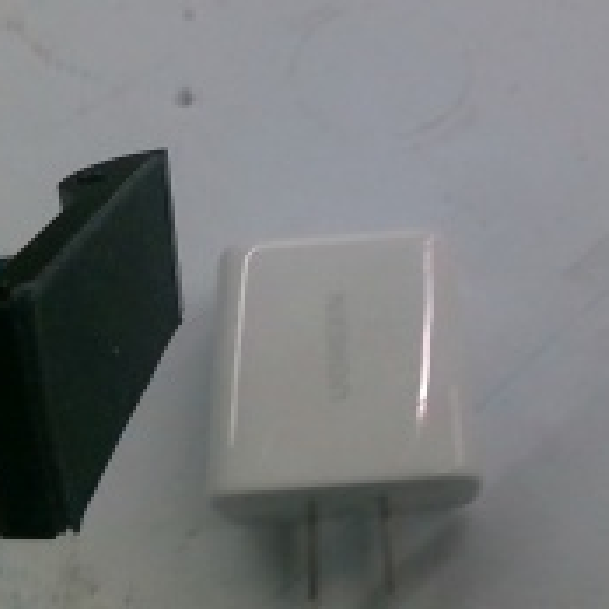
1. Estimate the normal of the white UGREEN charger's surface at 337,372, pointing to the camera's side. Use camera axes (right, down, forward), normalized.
[-0.08, -0.43, -0.90]
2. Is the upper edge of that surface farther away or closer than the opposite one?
farther away
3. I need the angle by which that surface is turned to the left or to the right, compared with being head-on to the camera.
left by 2°
